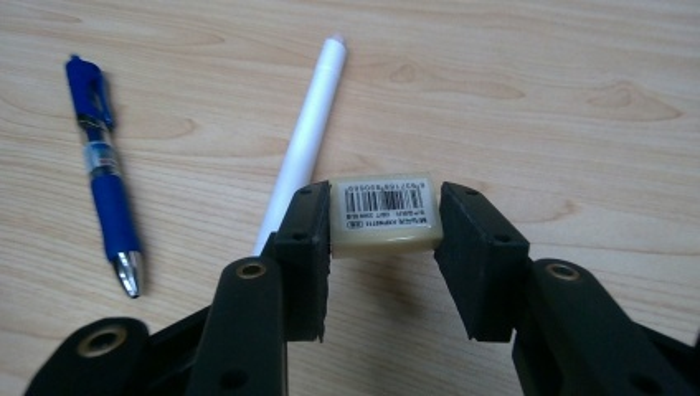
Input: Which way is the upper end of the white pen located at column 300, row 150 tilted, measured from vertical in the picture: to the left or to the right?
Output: Right
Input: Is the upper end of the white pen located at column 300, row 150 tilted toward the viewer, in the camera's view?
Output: Nope
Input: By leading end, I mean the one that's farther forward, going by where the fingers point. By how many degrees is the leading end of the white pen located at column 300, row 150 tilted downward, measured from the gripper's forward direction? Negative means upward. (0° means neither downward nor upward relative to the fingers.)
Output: -41
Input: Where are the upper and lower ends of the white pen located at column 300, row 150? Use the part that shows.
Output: column 341, row 38 and column 261, row 257
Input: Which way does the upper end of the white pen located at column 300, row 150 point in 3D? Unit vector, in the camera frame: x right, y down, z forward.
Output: x=0.21, y=-0.84, z=0.50
